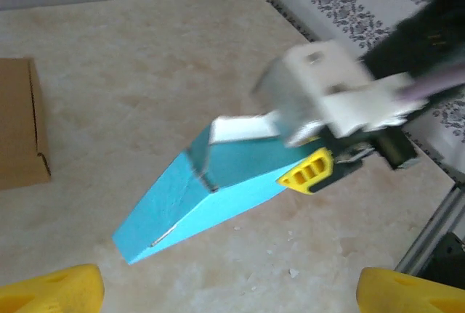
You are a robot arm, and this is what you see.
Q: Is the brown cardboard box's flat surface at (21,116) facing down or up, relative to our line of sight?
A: up
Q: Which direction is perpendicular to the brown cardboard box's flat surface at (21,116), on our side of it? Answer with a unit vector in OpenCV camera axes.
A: (0.33, -0.55, -0.77)
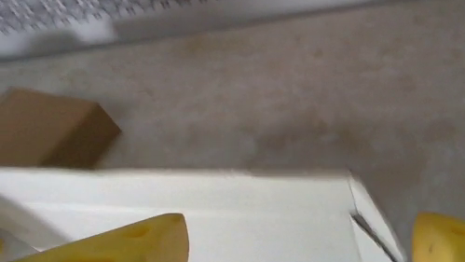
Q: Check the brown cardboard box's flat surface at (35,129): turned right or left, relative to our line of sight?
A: left
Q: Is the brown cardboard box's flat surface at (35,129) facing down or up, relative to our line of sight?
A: up
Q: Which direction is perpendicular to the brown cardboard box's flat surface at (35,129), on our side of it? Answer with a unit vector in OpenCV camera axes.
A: (-0.33, -0.62, -0.72)
